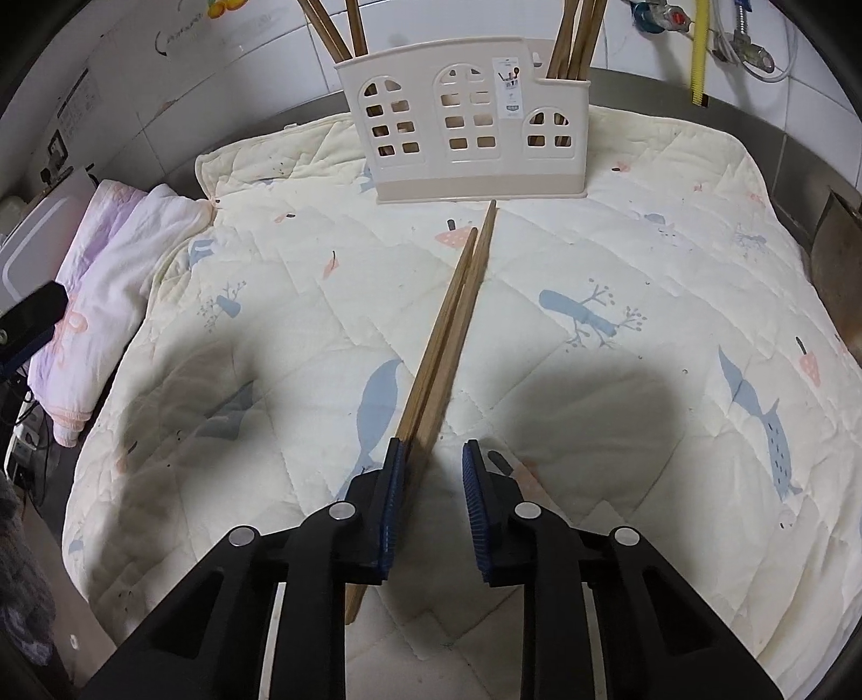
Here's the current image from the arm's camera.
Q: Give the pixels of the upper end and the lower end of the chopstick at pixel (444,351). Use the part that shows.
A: (490,199) and (397,502)
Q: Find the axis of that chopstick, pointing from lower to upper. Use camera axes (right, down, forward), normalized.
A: (0.27, -0.79, 0.55)
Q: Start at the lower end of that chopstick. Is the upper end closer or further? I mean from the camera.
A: further
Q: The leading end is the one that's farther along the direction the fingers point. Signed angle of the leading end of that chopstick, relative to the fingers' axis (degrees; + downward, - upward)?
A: -43
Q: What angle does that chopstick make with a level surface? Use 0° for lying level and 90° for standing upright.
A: 1°
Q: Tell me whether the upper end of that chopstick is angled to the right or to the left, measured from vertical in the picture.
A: right
